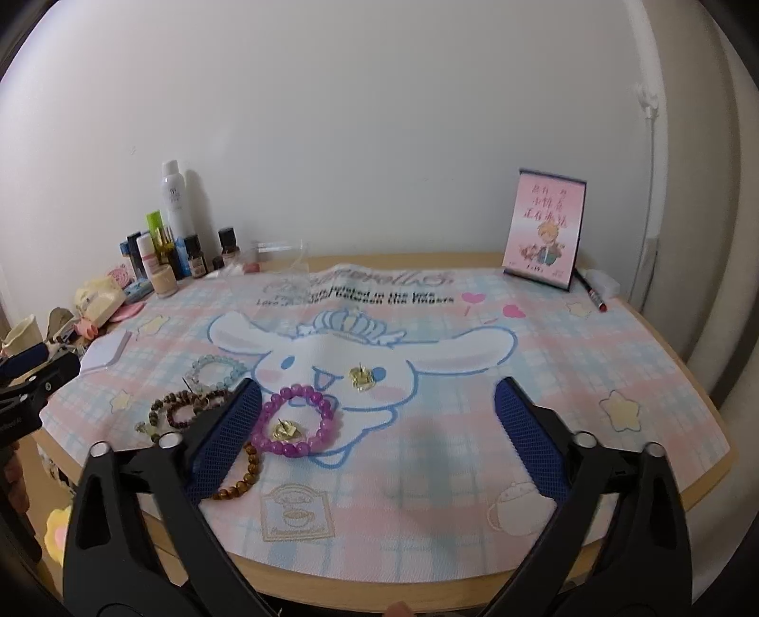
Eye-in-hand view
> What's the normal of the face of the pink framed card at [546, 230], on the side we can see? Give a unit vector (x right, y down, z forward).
(-0.60, -0.02, -0.80)
